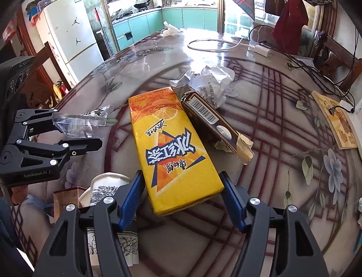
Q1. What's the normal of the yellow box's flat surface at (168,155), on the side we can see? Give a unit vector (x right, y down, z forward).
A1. [-0.03, -0.56, -0.83]

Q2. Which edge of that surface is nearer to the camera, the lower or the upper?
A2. the lower edge

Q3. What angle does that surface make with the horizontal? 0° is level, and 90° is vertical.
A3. 3°

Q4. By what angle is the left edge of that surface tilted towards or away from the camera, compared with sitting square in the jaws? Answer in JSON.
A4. {"direction": "away", "degrees": 2}

